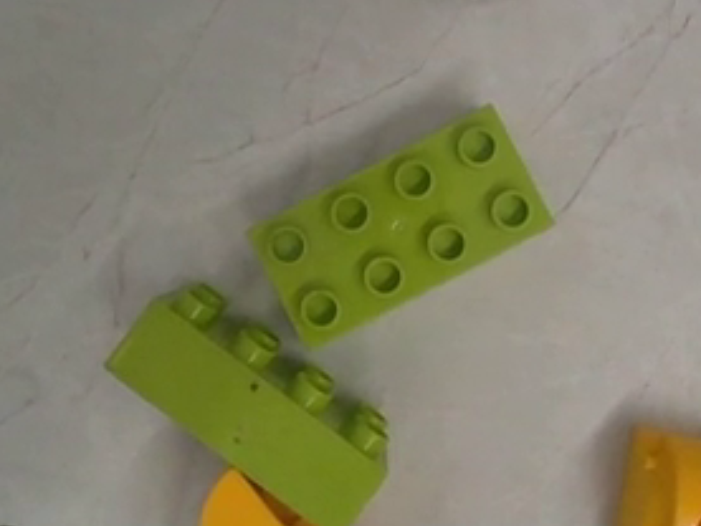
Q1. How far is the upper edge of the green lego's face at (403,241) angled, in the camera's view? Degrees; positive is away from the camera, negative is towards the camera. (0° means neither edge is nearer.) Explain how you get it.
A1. Normal (right, down, forward): x=-0.04, y=0.05, z=-1.00
Result: -2

